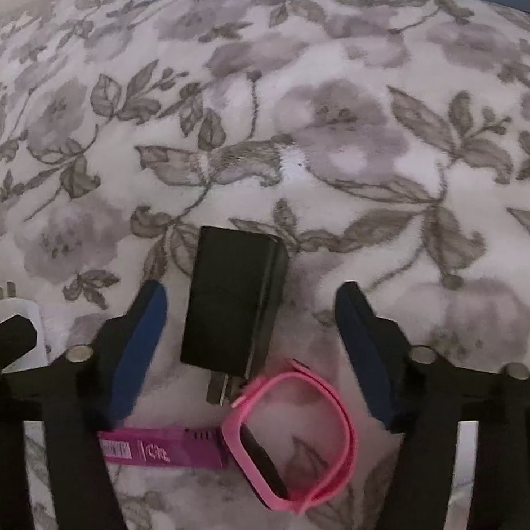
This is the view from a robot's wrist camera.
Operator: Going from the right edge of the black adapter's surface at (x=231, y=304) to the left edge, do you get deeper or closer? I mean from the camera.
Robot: Deeper.
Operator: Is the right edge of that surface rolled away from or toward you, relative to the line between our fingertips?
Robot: Toward.
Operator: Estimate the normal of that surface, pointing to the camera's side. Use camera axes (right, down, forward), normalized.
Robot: x=-0.12, y=-0.12, z=-0.98
